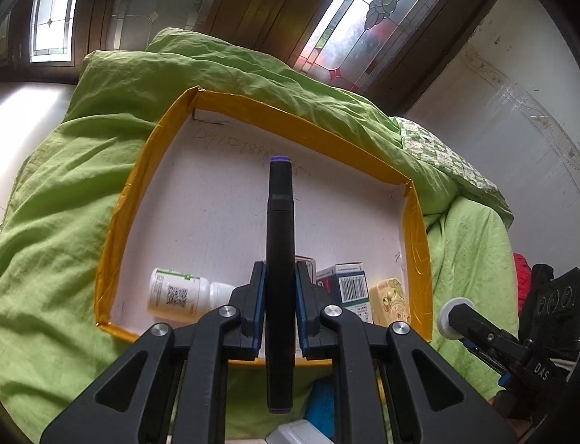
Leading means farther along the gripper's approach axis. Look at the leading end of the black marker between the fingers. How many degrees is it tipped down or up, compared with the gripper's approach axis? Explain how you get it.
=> Ends: upper x=279, y=156; lower x=281, y=413
Axis, lower to upper (right, down, forward): x=-0.02, y=-0.96, z=0.27
Fingers: x=-0.06, y=-0.31, z=0.95
Result: Up by 56 deg
